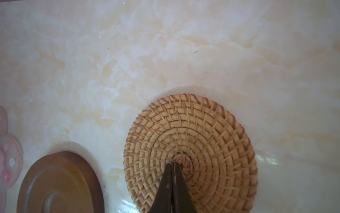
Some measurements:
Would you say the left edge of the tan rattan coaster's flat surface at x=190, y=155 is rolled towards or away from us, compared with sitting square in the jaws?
away

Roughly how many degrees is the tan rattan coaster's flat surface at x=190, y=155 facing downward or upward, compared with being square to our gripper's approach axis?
30 degrees up

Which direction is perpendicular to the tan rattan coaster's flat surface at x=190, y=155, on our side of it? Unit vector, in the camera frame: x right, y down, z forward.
(-0.26, -0.03, -0.96)

